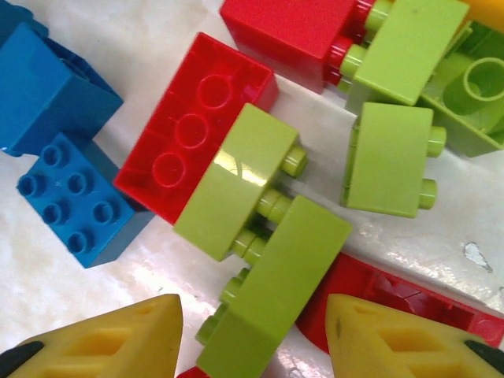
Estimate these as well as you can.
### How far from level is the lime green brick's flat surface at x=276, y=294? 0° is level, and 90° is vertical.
3°.

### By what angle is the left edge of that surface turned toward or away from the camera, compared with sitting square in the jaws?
11° away.

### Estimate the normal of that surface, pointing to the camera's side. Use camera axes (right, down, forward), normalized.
x=-0.19, y=0.01, z=-0.98

